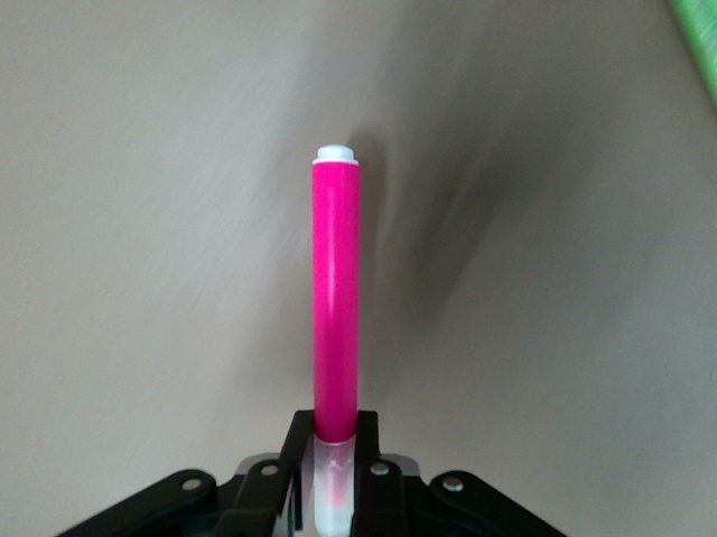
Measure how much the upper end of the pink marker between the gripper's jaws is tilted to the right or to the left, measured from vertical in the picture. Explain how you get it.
Ends: upper (x=337, y=145); lower (x=335, y=442)
Result: 0°
